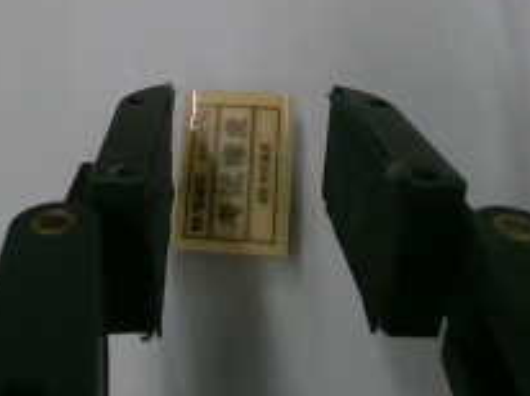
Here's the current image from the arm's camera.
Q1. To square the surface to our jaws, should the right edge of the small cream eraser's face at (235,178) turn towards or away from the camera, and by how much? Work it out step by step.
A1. Normal (right, down, forward): [0.03, -0.13, -0.99]
Line between the fingertips: [0.99, -0.01, 0.13]
Result: Turn it 6° away from the camera.

